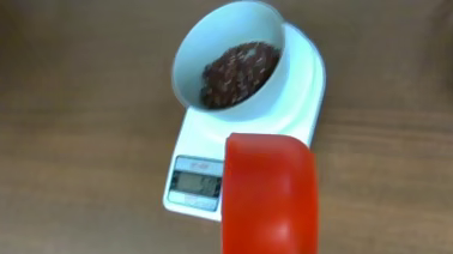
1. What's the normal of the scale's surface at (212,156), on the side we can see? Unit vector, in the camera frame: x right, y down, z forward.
x=-0.48, y=-0.32, z=-0.82
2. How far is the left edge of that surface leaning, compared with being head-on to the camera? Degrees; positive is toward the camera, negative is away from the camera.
-32
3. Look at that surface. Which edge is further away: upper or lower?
upper
